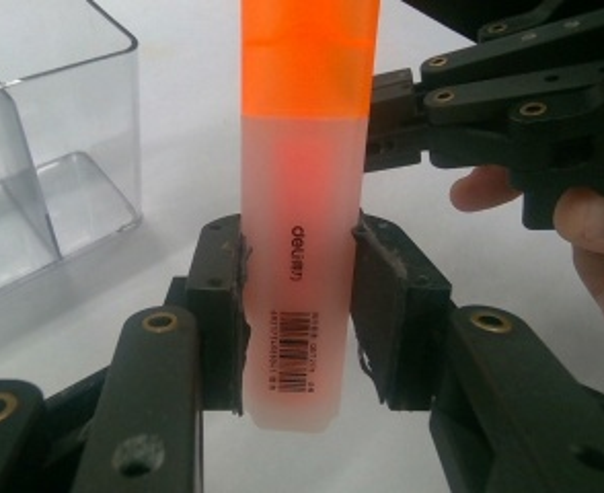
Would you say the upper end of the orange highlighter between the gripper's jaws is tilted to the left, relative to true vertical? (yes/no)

Yes

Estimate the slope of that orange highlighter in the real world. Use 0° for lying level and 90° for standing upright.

55 degrees

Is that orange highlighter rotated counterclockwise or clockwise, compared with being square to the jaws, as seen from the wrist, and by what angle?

CW by 1 degree

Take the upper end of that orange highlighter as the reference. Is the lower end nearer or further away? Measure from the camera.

Further away

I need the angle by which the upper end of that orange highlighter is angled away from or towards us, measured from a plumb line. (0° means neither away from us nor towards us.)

Away by 31 degrees

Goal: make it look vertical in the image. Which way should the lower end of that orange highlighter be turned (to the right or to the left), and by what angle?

Turn it right by 3 degrees

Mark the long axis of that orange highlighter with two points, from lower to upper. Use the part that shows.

289,429 and 314,0

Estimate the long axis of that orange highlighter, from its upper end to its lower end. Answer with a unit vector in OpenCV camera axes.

[-0.06, 0.95, 0.30]

